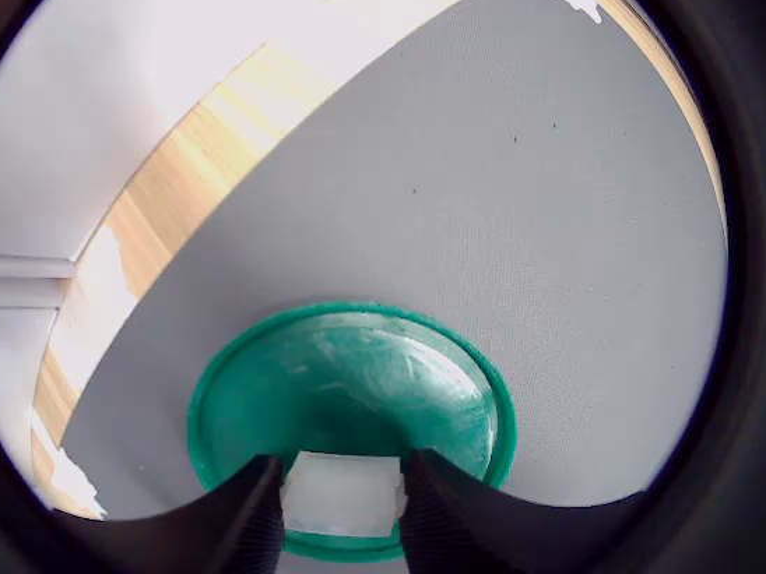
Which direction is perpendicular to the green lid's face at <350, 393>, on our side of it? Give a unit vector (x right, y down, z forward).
x=-0.02, y=0.04, z=-1.00
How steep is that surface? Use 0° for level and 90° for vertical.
3°
